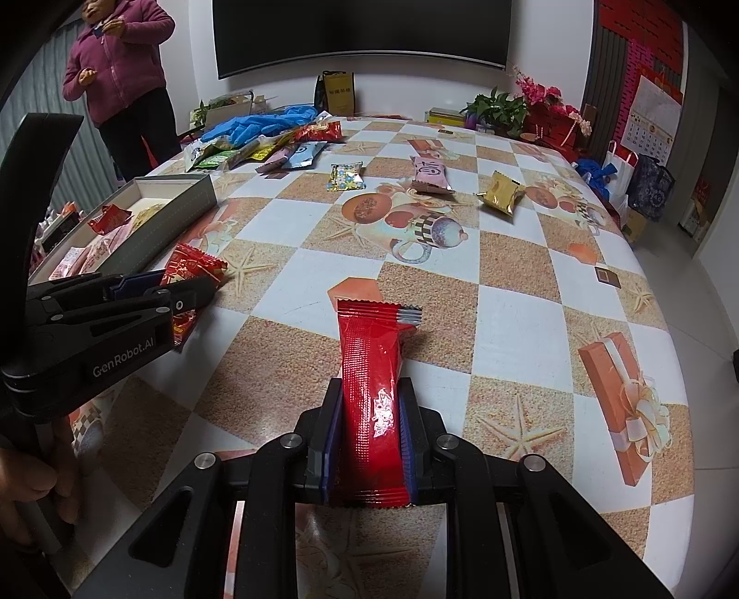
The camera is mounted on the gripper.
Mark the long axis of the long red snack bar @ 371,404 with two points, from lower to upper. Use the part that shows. 371,506 and 371,300
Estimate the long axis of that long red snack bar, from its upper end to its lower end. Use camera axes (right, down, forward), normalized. x=-0.01, y=0.81, z=-0.58
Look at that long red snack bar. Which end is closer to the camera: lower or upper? Lower
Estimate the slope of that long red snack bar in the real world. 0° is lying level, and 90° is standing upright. 6 deg
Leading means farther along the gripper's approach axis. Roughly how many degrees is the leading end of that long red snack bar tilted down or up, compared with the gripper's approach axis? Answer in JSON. {"direction": "up", "degrees": 43}
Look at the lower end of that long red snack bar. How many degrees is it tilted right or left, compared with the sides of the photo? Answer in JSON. {"direction": "none", "degrees": 0}
